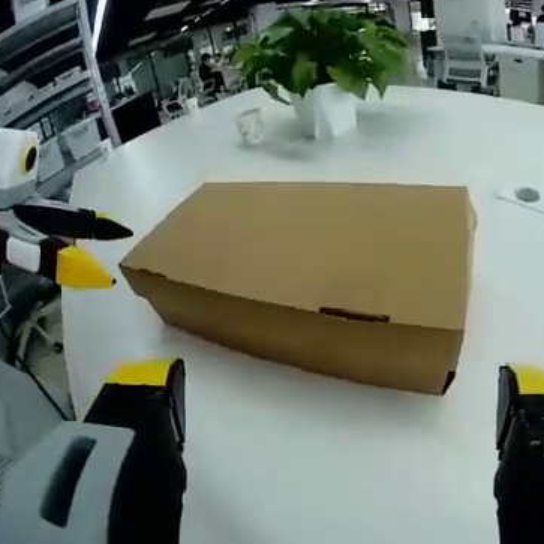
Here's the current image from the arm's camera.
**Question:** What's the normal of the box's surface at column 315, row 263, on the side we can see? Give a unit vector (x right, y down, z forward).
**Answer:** [-0.28, -0.73, -0.63]

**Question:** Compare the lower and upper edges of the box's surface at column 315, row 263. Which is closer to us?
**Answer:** Lower

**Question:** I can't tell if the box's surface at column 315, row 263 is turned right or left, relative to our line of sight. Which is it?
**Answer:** Left

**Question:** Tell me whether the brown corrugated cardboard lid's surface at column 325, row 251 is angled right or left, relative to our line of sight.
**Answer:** Left

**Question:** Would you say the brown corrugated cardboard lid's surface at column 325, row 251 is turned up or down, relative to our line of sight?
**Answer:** Up

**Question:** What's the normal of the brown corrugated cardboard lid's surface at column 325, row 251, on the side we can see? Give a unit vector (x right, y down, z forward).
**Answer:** [-0.28, -0.73, -0.63]

